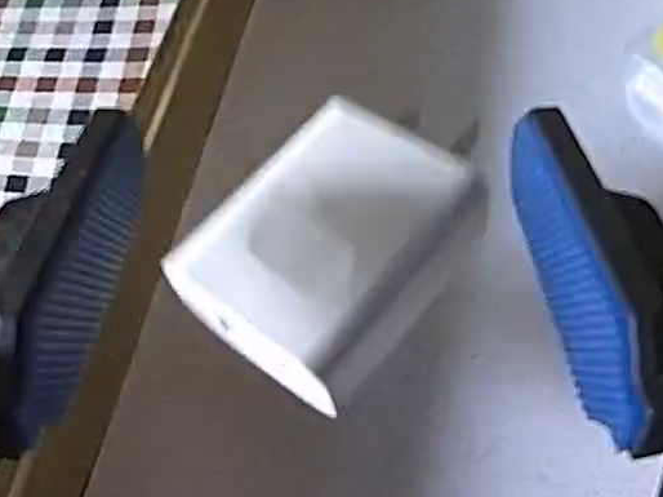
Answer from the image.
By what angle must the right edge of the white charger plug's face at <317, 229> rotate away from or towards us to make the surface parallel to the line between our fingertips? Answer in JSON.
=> {"turn": "away", "degrees": 2}
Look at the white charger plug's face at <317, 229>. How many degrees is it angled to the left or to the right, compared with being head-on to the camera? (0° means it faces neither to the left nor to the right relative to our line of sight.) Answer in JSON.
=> {"direction": "left", "degrees": 1}
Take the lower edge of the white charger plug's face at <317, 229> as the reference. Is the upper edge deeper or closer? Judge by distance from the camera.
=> deeper
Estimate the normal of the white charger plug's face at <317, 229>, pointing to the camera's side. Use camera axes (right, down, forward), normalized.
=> [-0.01, -0.35, -0.94]
